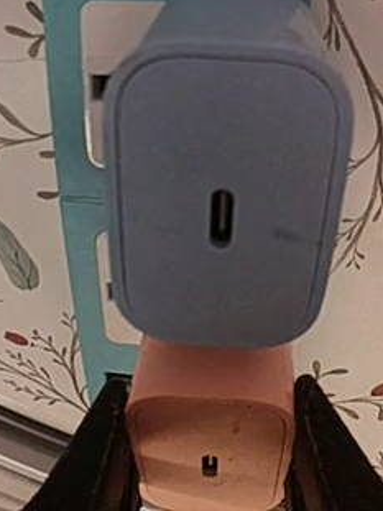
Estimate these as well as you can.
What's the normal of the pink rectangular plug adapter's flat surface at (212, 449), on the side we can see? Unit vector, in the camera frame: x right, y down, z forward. [-0.09, 0.51, -0.86]
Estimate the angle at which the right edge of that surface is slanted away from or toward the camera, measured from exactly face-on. 5 degrees toward
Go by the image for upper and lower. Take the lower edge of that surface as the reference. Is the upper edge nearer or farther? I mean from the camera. nearer
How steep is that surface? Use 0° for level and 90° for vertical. 6 degrees
